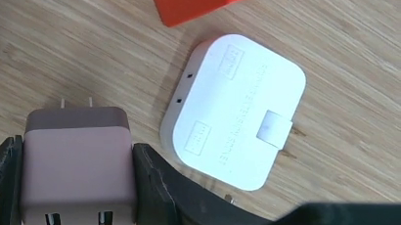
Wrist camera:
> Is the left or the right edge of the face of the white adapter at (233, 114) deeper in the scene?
right
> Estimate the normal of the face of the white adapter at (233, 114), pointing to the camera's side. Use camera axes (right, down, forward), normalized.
(0.44, 0.06, -0.90)
